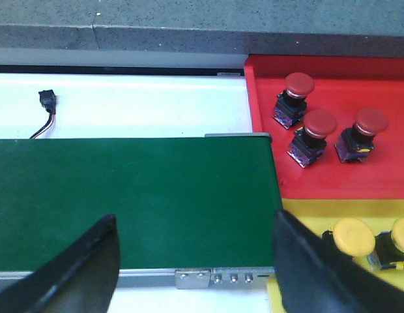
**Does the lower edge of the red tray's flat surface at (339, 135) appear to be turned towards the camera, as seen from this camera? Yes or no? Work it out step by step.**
Normal (right, down, forward): (0.03, -0.54, -0.84)
Result: yes

